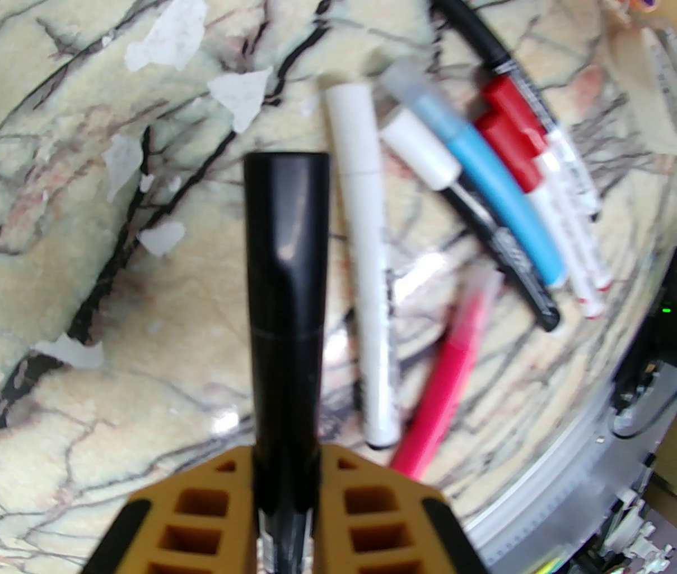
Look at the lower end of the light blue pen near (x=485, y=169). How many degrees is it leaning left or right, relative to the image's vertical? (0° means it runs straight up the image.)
38° right

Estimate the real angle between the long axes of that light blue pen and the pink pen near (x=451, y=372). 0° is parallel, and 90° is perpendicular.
66°

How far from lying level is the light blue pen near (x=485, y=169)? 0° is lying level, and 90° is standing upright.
2°

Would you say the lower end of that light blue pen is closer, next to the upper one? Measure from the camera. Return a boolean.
False

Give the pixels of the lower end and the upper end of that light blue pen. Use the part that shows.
(x=562, y=285) and (x=390, y=66)

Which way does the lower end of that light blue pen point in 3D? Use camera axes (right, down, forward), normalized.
[0.72, 0.59, 0.37]

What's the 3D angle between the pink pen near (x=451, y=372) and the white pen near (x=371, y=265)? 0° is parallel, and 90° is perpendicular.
24°

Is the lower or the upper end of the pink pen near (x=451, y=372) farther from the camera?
The lower end

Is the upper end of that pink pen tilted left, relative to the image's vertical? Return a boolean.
False

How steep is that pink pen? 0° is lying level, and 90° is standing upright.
2°

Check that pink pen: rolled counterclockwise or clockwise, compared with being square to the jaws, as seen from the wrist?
Clockwise

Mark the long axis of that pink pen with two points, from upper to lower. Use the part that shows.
(x=487, y=264) and (x=404, y=475)

